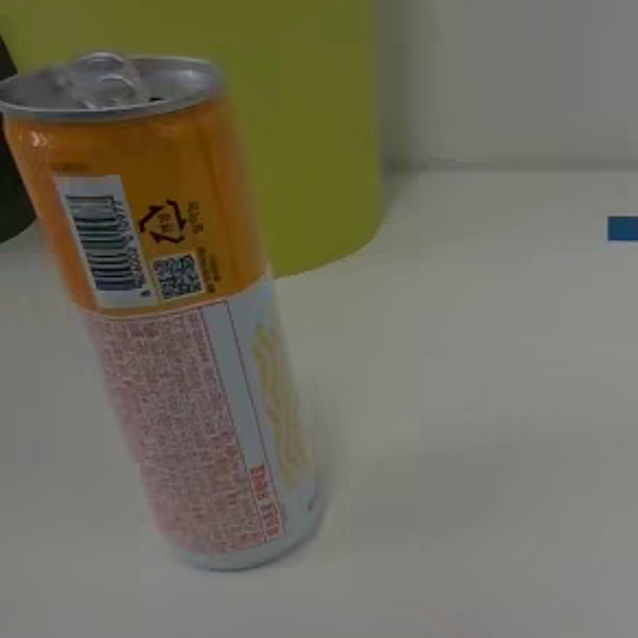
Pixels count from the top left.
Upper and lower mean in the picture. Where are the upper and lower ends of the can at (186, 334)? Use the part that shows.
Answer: (97, 54) and (260, 564)
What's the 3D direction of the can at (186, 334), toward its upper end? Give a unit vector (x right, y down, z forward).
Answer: (-0.15, -0.88, -0.45)
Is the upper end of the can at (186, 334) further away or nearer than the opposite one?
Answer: Nearer.
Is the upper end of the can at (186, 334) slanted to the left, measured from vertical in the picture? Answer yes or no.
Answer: Yes.
